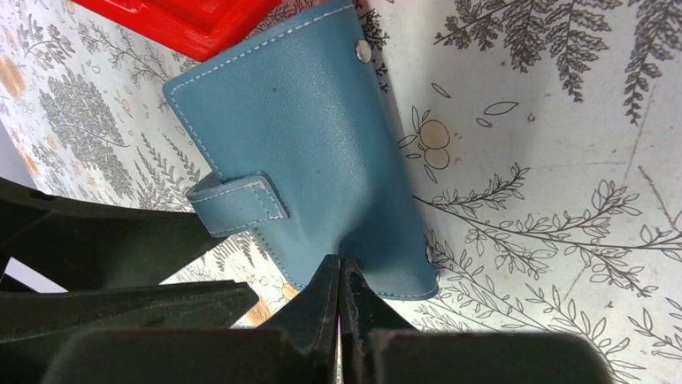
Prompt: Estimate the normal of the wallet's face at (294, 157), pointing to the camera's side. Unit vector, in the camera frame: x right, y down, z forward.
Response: (-0.40, 0.50, -0.77)

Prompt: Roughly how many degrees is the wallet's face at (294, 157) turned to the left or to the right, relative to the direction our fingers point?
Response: 24 degrees left.

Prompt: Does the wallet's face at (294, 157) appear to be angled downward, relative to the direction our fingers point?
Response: No.

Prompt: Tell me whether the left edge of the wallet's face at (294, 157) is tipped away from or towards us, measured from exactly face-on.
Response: Away.

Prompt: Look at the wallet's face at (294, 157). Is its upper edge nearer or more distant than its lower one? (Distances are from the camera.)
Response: Nearer.

